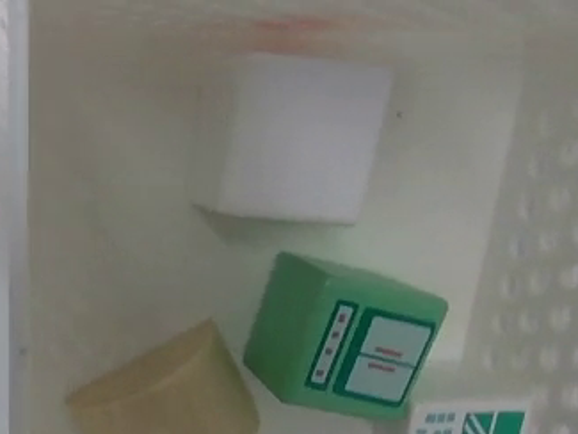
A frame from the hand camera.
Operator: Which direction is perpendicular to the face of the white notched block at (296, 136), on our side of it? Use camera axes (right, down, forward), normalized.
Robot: [0.28, 0.13, -0.95]
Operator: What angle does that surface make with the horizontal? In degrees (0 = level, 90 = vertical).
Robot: 2 degrees
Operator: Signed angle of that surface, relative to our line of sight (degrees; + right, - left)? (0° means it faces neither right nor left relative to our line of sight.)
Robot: 17
